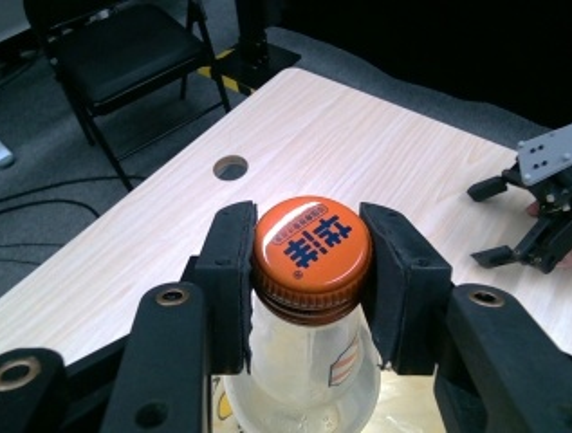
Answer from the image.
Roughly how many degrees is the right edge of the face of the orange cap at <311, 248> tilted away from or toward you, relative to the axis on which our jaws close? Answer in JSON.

{"direction": "toward", "degrees": 1}

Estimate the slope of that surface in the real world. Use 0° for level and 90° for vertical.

6°

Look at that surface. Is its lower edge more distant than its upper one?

no

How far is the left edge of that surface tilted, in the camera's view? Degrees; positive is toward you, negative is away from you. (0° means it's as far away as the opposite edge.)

4

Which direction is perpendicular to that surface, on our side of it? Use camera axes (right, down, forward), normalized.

x=0.01, y=-0.65, z=-0.76

